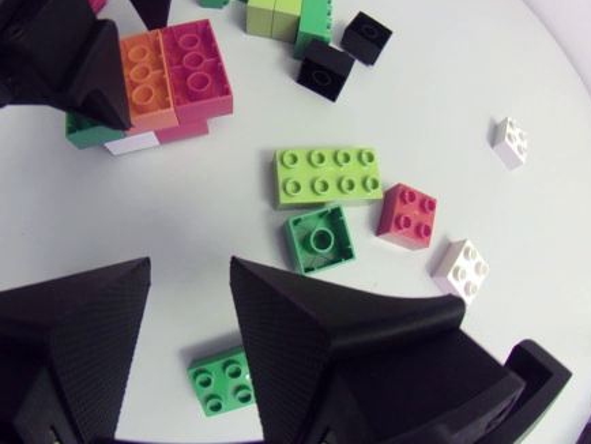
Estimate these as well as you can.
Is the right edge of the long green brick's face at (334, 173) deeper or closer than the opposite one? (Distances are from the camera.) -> deeper
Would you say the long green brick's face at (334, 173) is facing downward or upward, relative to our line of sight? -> upward
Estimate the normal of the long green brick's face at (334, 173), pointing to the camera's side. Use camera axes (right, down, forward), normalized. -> x=0.19, y=-0.18, z=-0.97
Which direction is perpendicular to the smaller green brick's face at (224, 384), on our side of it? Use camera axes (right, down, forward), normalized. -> x=0.19, y=-0.19, z=-0.96
